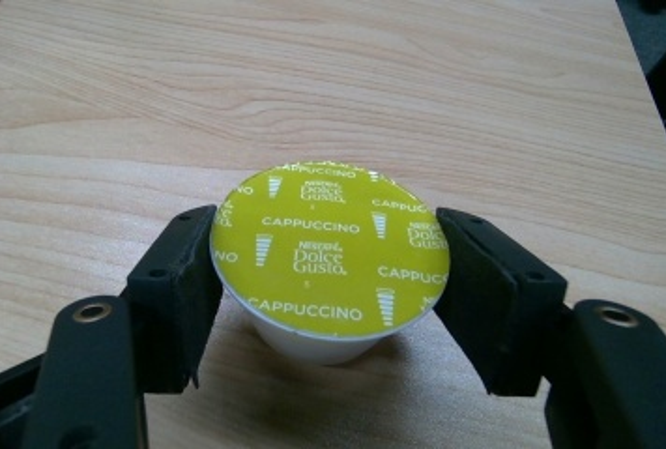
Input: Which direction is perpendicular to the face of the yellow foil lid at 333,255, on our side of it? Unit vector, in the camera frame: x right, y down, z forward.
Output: [0.15, -0.69, -0.71]
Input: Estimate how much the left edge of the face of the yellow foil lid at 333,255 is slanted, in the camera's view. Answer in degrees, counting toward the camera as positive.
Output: 11
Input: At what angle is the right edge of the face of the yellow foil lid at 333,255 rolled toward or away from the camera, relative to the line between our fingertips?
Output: Away by 4 degrees
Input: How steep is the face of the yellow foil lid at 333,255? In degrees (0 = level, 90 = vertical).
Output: 10 degrees
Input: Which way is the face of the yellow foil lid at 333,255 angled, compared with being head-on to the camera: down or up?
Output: Up
